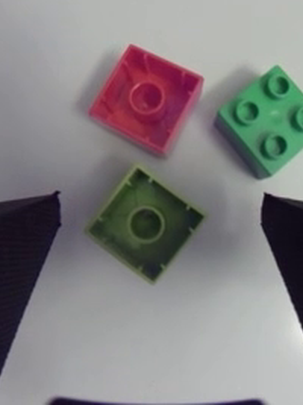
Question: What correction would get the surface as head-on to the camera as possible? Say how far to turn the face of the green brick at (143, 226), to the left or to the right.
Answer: Turn it 6° right.

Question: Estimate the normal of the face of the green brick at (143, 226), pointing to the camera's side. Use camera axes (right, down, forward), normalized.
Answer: x=-0.08, y=-0.10, z=-0.99

